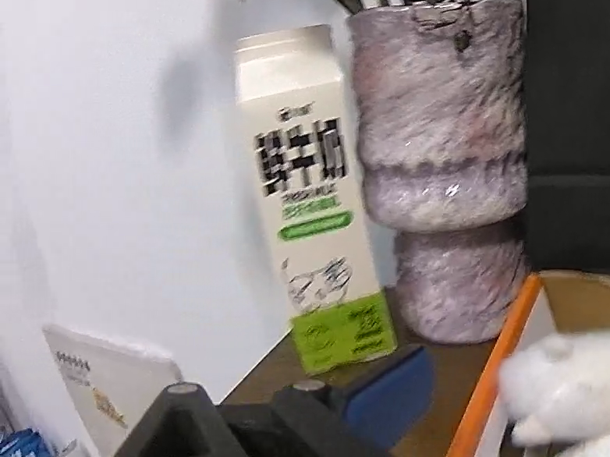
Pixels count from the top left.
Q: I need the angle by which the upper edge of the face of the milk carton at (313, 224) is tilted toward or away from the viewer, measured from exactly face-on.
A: 15 degrees toward
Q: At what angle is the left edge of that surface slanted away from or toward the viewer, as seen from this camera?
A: 5 degrees toward
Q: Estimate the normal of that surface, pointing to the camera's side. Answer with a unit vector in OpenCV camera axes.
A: x=0.07, y=0.27, z=-0.96
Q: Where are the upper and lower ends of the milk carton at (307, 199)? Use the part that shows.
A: (280, 31) and (352, 364)
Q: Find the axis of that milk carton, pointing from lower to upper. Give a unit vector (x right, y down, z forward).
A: x=-0.23, y=-0.94, z=-0.26
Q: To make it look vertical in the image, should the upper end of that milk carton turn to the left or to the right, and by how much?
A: turn it 12 degrees right
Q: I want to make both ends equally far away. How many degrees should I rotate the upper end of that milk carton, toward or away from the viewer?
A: turn it 14 degrees away from the viewer
